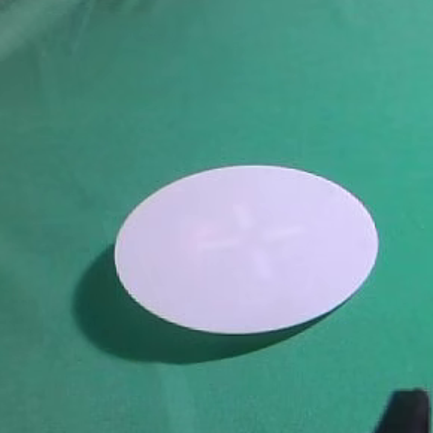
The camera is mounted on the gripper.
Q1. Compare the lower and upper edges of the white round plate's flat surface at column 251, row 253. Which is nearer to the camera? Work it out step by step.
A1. Normal (right, down, forward): [-0.13, -0.78, -0.61]
Result: The lower edge

